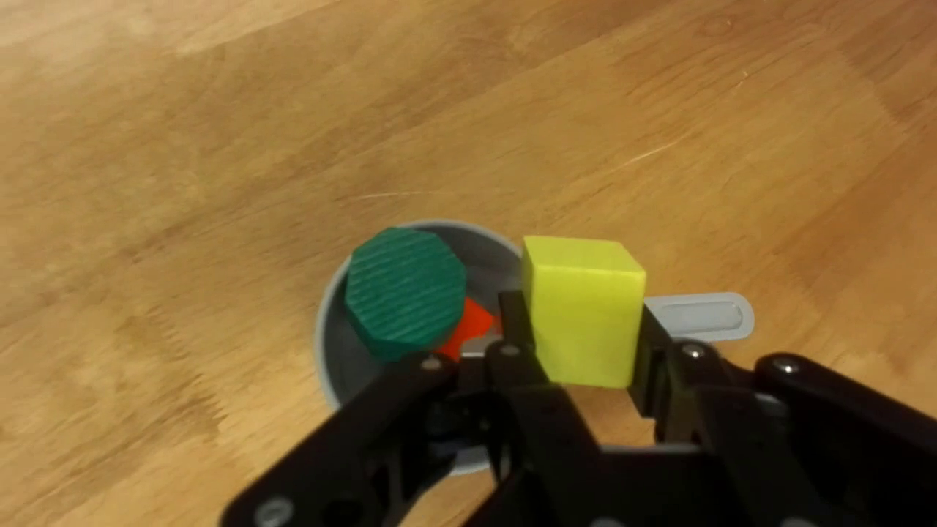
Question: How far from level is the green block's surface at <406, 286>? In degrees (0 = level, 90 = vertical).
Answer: 4 degrees

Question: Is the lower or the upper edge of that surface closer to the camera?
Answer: lower

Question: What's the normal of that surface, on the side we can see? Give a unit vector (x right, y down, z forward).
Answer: [0.20, -0.31, -0.93]

